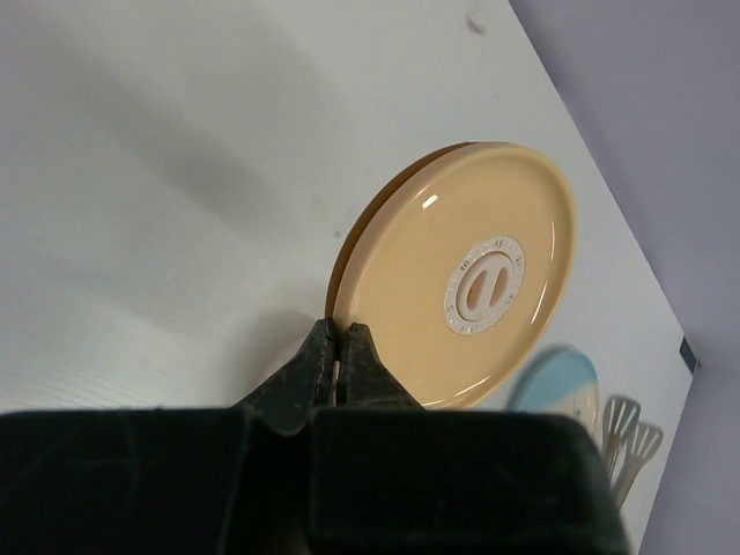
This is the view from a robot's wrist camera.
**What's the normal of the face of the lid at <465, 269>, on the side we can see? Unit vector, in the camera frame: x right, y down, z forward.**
[0.54, 0.39, -0.75]

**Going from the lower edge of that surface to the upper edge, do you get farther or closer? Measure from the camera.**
closer

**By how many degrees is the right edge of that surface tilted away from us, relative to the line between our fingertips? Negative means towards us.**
32

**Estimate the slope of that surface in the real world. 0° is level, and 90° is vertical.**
17°

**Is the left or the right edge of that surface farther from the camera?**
right

